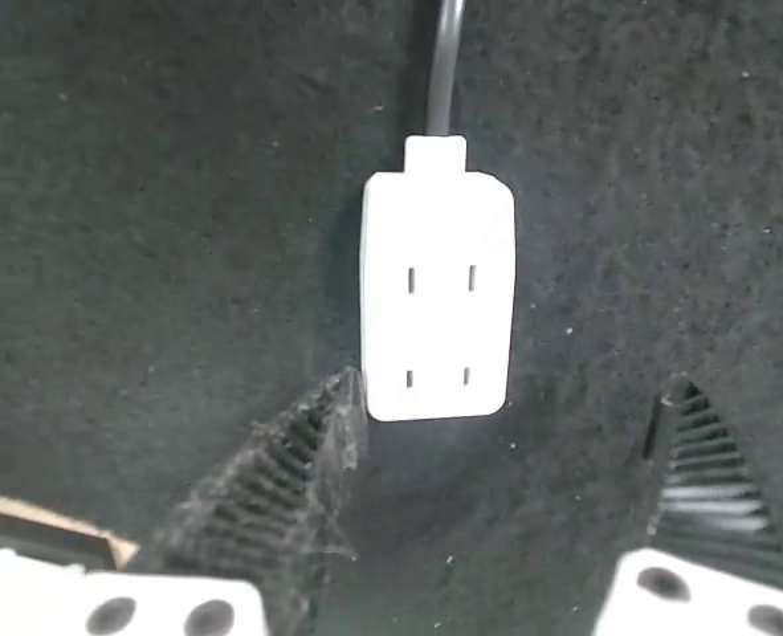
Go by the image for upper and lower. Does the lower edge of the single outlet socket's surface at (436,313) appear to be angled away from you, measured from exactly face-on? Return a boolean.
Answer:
true
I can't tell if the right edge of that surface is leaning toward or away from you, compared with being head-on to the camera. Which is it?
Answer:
away
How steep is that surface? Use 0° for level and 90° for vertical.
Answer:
4 degrees
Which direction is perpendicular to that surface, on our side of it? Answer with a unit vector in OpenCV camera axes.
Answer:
(0.09, 0.29, -0.95)
